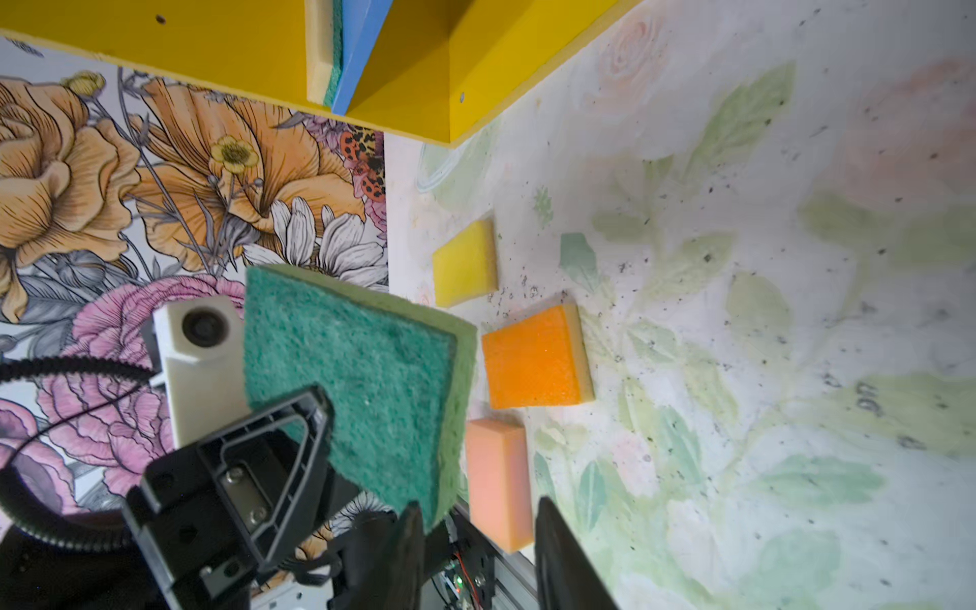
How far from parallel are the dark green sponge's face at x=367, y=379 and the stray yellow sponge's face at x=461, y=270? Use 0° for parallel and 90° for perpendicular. 28 degrees
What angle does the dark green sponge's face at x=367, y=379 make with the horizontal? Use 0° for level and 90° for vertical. 31 degrees
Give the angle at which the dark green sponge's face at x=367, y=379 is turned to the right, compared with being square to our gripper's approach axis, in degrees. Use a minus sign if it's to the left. -30
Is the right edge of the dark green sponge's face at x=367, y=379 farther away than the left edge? No
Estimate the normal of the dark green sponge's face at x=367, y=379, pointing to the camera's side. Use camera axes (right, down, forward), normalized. [-0.44, 0.07, -0.90]
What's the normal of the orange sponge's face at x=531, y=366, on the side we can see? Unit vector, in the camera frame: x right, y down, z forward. [-0.84, 0.01, -0.55]
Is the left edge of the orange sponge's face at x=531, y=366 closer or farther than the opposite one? Farther
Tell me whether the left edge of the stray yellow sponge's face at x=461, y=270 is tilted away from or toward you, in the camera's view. Away
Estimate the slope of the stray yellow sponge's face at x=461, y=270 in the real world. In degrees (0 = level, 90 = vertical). 3 degrees
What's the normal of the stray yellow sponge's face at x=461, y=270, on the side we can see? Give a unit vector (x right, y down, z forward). [-0.81, 0.04, -0.58]
